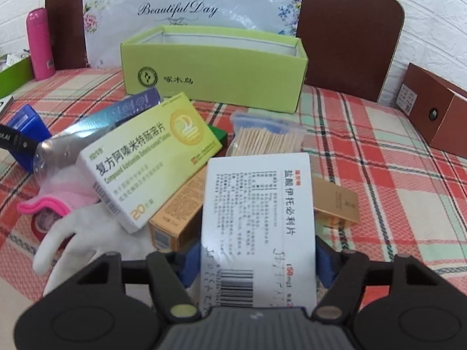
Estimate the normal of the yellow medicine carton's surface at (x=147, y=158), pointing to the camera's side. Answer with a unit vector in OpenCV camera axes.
x=0.67, y=-0.33, z=-0.66

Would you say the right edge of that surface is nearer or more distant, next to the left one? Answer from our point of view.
more distant

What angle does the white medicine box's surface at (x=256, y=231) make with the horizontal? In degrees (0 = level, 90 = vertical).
30°

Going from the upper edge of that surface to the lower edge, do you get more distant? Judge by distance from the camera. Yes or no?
no

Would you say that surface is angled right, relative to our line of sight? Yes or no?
no

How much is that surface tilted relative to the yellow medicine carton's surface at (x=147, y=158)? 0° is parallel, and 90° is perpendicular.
58°

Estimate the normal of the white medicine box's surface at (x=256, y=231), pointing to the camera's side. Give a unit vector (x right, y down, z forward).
x=-0.27, y=-0.37, z=-0.89

